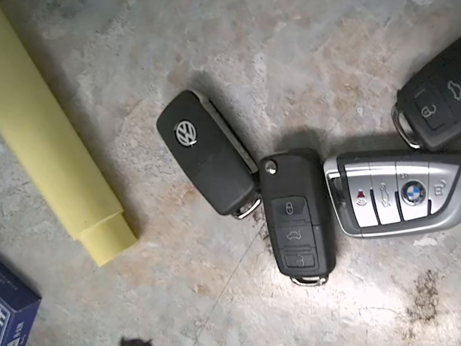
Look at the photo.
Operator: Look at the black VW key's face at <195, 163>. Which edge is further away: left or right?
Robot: the left edge
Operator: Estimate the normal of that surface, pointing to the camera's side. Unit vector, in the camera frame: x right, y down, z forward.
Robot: x=-0.52, y=0.07, z=-0.85
